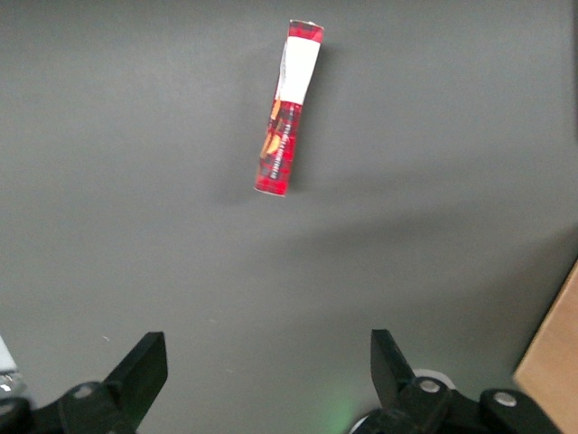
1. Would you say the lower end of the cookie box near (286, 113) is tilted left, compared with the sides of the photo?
yes
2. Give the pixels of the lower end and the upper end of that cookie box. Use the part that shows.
(268, 193) and (307, 21)
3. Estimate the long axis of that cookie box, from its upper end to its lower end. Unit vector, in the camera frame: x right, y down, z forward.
x=-0.23, y=0.96, z=0.15
